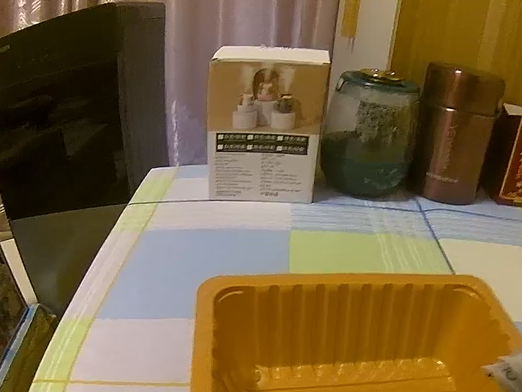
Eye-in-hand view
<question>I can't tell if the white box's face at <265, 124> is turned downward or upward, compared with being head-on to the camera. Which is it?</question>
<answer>Down</answer>
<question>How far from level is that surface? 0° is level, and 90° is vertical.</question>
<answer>90 degrees</answer>
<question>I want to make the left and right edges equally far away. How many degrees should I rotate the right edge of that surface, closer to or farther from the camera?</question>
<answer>Turn it farther from the camera by 5 degrees</answer>
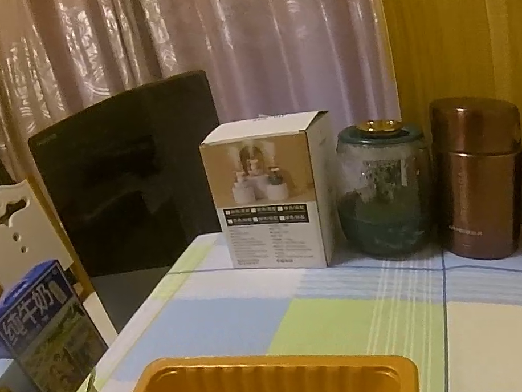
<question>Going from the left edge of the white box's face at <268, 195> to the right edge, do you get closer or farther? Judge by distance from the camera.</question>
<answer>Closer</answer>
